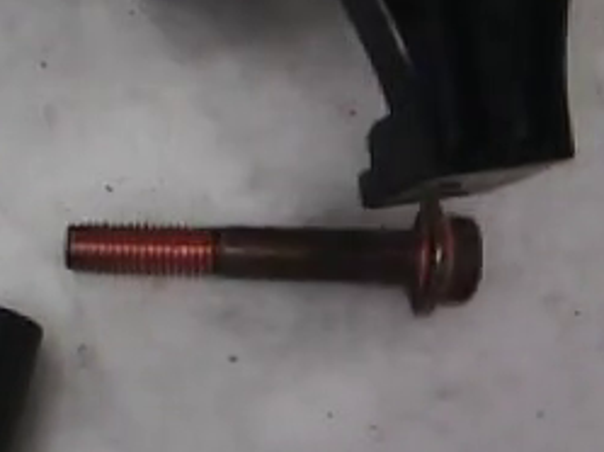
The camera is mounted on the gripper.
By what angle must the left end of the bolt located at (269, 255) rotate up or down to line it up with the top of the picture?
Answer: turn it 3° down
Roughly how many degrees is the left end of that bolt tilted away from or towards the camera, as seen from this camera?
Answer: 2° towards
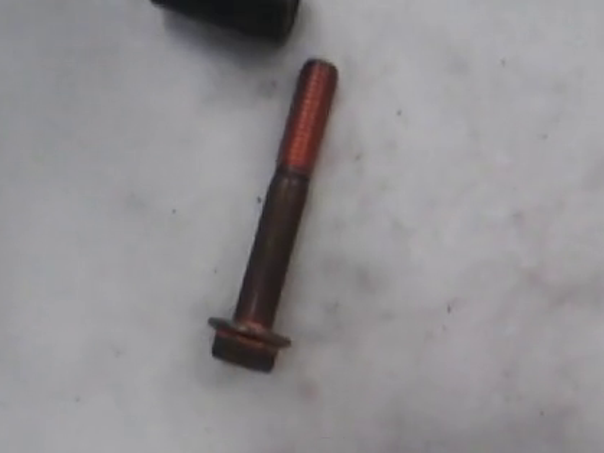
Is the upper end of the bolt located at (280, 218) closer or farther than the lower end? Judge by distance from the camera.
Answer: farther
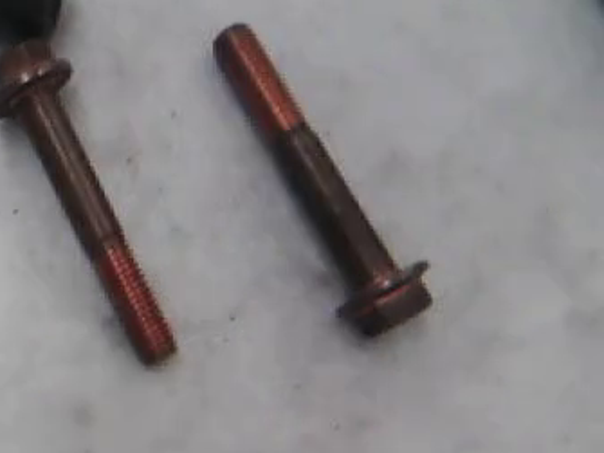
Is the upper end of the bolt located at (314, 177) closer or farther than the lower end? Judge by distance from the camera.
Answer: farther
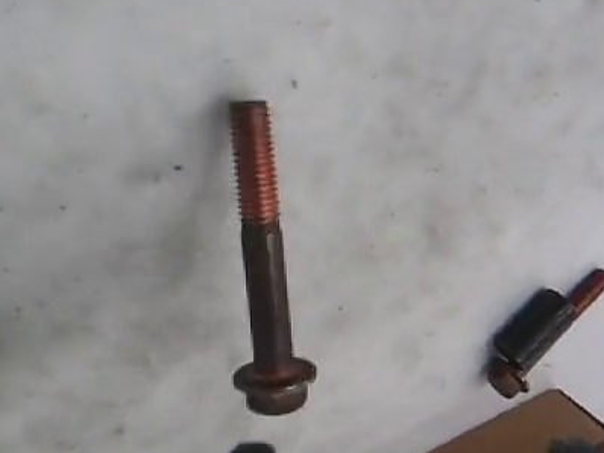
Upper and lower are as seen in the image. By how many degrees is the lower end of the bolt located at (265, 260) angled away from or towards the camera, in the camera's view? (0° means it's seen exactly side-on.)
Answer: 7° away
